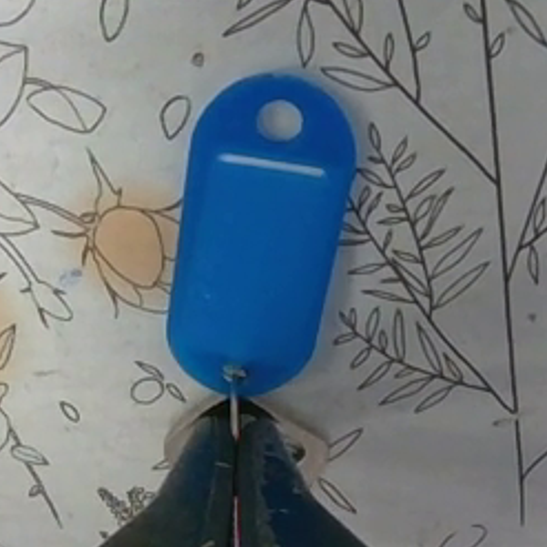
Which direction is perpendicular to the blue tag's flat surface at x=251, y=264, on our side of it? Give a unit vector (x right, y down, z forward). x=0.00, y=0.48, z=-0.88
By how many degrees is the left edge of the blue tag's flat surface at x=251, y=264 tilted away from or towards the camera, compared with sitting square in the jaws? away from the camera by 2 deg
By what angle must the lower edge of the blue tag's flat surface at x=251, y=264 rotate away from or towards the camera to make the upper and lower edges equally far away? turn it towards the camera by 28 deg
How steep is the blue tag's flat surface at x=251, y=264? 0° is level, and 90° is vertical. 1 deg
